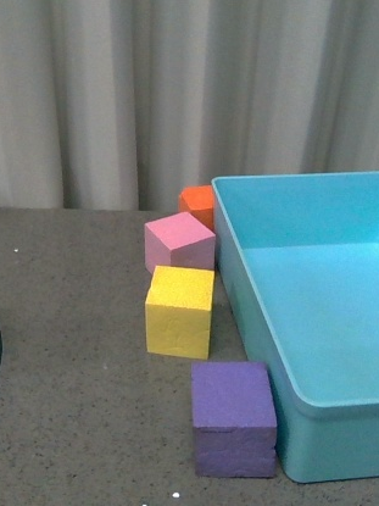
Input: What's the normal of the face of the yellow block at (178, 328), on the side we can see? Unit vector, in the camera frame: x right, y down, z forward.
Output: x=-0.11, y=0.58, z=-0.81
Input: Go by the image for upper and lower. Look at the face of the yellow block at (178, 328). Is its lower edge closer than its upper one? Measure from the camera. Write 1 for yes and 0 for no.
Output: 0
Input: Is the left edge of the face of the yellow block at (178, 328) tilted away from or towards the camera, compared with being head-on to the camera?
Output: away
